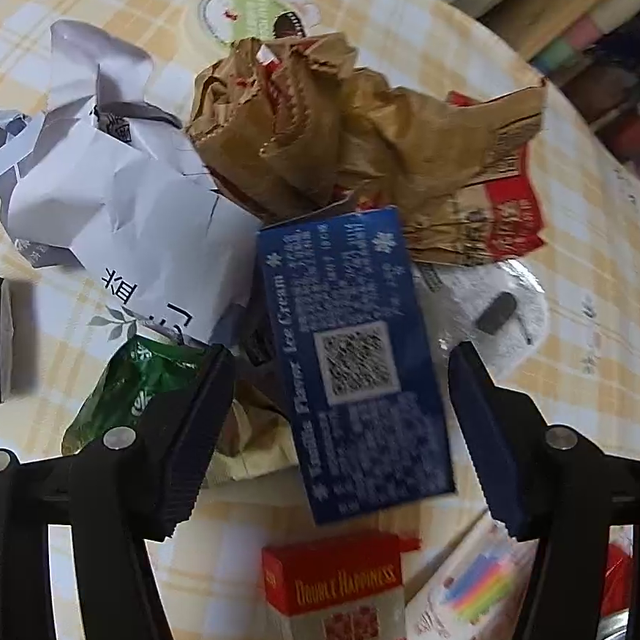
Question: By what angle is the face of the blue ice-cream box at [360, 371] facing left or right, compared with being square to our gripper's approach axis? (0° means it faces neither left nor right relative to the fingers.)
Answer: Right by 3°

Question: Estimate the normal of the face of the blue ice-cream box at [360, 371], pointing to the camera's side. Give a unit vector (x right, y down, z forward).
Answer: x=0.01, y=-0.16, z=-0.99

